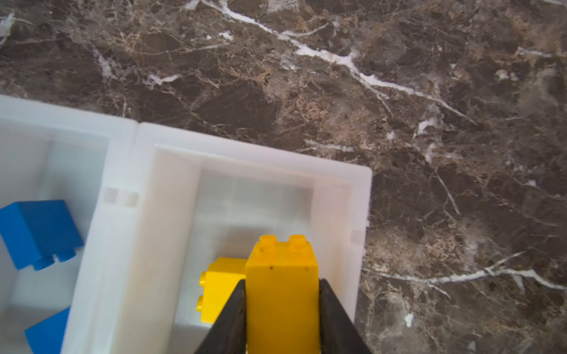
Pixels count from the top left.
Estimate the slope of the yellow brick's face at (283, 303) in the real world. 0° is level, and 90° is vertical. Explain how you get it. Normal (right, down, forward): x=-0.02, y=-0.05, z=-1.00
Up: x=0.11, y=-0.08, z=-0.99
Result: 8 deg
